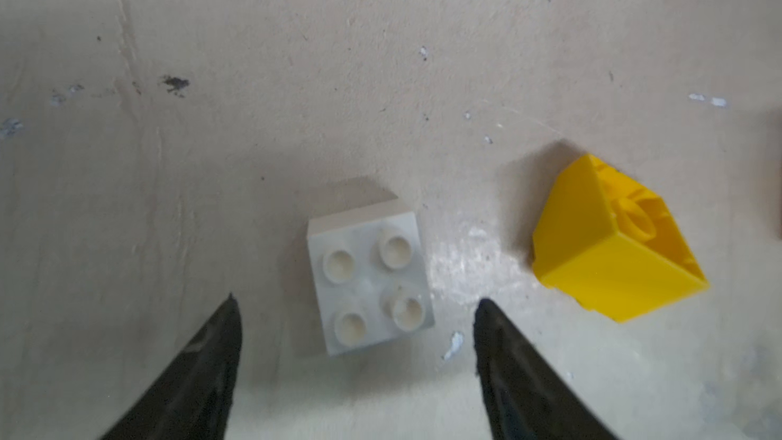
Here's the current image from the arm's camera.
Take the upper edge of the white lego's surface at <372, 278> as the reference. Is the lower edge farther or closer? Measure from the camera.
Farther

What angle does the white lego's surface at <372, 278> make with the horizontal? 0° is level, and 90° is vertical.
3°

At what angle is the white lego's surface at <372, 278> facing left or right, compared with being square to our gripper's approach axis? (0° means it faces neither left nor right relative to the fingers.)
5° right

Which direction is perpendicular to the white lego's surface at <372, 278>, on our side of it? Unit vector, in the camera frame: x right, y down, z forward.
(0.18, 0.19, -0.96)

